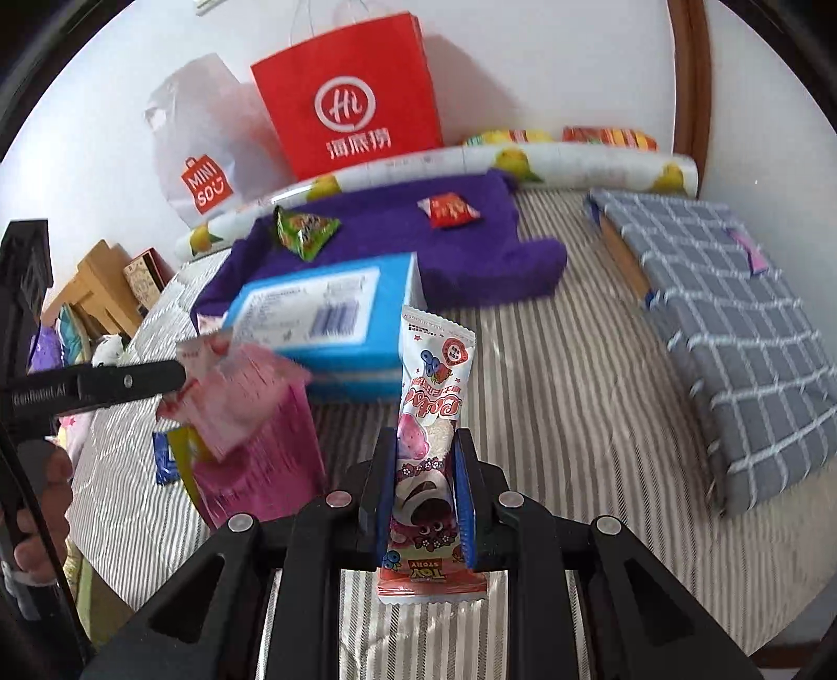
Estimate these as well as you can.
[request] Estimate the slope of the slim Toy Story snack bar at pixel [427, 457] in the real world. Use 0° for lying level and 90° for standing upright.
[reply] 17 degrees
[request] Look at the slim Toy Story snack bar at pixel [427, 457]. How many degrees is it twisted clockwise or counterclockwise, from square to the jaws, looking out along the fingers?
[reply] 5 degrees clockwise
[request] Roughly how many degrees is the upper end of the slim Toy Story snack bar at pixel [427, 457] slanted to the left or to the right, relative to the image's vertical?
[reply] 4 degrees to the right
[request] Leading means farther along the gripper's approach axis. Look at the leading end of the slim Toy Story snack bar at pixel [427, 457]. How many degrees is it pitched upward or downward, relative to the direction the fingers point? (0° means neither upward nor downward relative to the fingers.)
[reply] 55 degrees upward
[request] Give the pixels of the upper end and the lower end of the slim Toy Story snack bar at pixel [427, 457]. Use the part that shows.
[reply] [438, 307] and [415, 605]
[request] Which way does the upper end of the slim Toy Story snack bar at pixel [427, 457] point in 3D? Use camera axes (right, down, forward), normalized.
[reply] [0.08, -0.92, 0.39]
